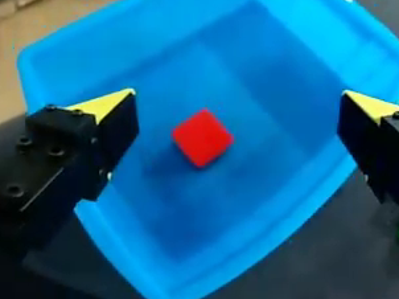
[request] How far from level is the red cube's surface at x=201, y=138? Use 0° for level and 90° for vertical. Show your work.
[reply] Normal (right, down, forward): [0.03, -0.16, -0.99]
Up: [0.05, -0.18, -0.98]
Result: 2°
